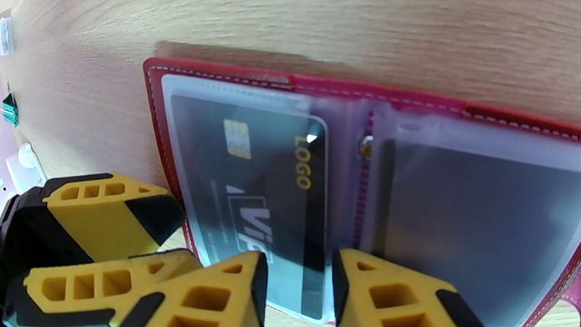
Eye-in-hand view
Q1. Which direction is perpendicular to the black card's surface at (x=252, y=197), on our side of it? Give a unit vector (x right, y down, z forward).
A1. [-0.45, 0.46, -0.76]

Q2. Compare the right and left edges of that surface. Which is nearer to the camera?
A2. right

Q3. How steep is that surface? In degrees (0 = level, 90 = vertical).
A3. 1°

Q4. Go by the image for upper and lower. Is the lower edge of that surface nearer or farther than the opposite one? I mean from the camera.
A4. farther

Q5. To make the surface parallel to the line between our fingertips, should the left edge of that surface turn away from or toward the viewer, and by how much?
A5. turn it toward the viewer by 26°

